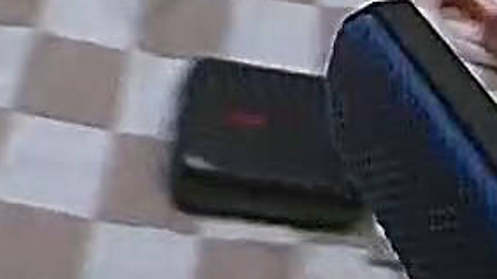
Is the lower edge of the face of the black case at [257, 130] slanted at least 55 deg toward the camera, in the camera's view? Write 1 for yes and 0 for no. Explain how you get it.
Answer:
Normal (right, down, forward): [0.30, -0.47, -0.83]
Result: 0
